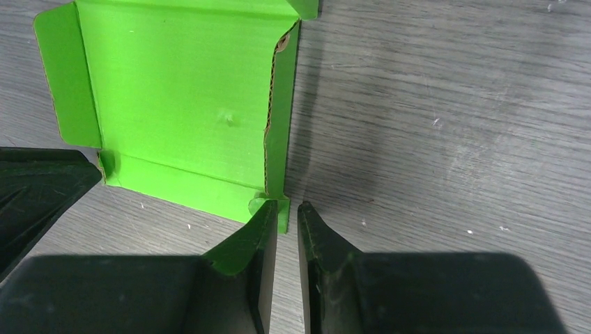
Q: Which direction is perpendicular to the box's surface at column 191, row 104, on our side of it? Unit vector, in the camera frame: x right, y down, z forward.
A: x=-0.30, y=0.36, z=-0.88
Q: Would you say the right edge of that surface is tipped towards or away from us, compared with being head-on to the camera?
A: towards
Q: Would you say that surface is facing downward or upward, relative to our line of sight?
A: down
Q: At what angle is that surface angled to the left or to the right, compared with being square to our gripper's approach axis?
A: left by 20°
